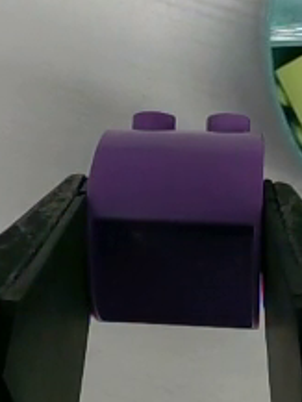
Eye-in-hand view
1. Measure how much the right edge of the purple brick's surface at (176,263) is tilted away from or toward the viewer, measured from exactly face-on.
toward by 6°
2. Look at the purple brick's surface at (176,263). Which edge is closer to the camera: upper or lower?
upper
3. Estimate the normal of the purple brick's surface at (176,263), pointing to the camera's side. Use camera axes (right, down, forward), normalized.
(-0.12, 0.49, -0.87)
